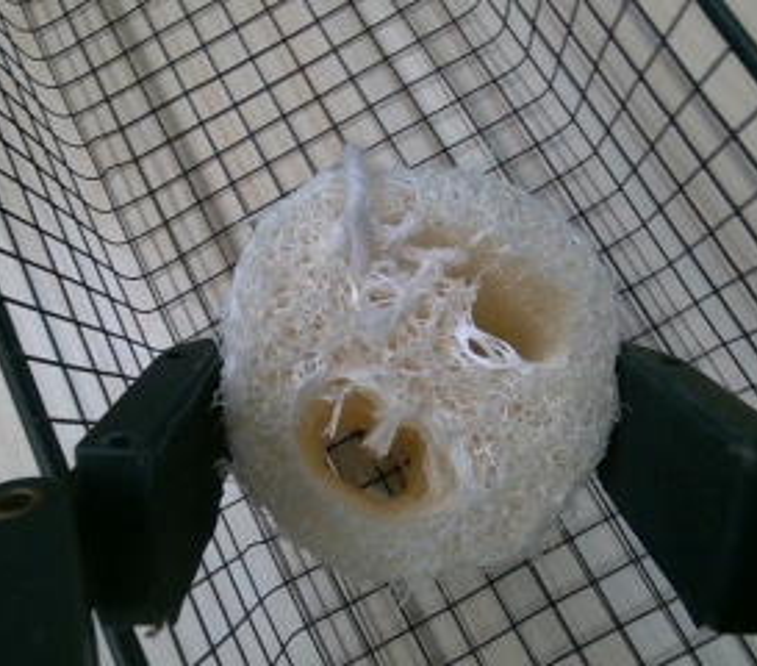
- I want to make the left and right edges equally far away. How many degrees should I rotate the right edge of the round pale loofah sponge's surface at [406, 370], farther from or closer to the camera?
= turn it 8 deg closer to the camera
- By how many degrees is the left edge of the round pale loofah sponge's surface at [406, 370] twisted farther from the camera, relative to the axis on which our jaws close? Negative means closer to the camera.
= -2
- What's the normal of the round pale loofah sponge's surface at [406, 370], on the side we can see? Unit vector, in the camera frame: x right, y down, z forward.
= (0.09, -0.02, -1.00)
